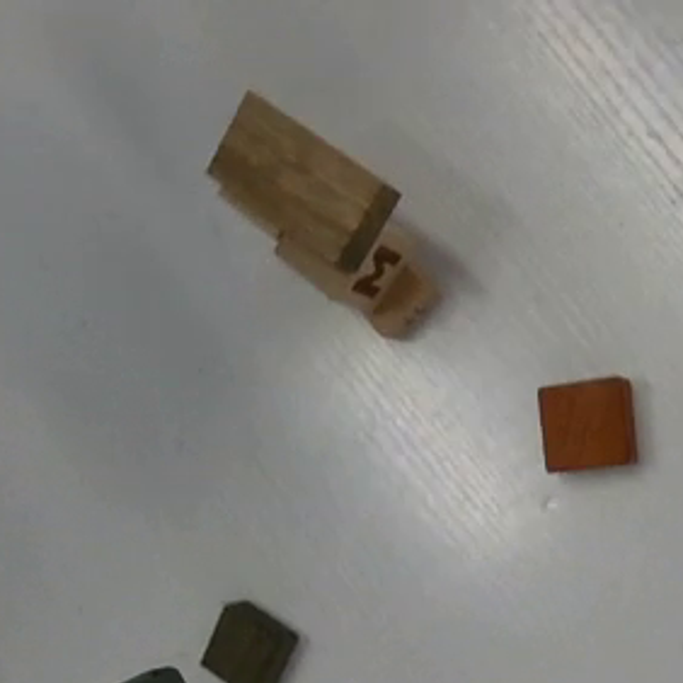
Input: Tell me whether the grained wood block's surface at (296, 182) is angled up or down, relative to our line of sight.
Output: up
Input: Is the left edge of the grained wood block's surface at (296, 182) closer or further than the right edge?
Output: further
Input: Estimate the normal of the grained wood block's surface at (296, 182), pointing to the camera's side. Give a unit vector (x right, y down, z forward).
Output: x=-0.46, y=-0.14, z=-0.88
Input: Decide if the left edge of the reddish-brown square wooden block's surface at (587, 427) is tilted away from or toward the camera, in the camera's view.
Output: away
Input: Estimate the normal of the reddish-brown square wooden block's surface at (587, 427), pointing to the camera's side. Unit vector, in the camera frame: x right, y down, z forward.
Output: x=-0.44, y=-0.11, z=-0.89
